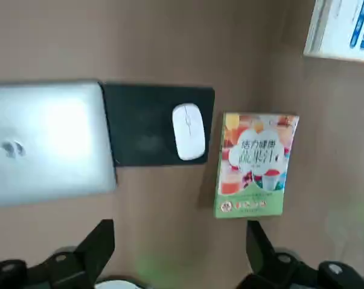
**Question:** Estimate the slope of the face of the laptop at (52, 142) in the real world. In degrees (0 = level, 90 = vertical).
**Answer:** 0°

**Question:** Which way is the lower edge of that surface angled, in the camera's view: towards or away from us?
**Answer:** away

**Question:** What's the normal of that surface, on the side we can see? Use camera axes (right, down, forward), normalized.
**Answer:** (0.22, 0.35, -0.91)

